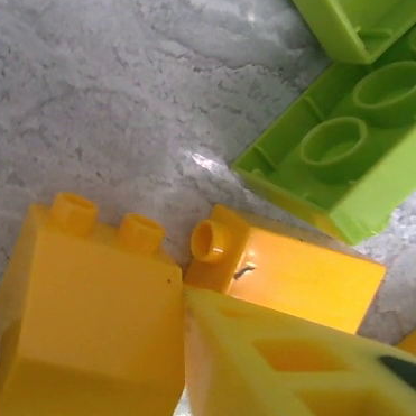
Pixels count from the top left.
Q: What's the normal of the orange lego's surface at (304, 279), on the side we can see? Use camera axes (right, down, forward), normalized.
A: (0.46, 0.33, -0.82)
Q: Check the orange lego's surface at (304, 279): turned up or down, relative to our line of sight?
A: Down
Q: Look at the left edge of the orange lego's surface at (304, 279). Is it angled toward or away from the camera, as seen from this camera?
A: Toward
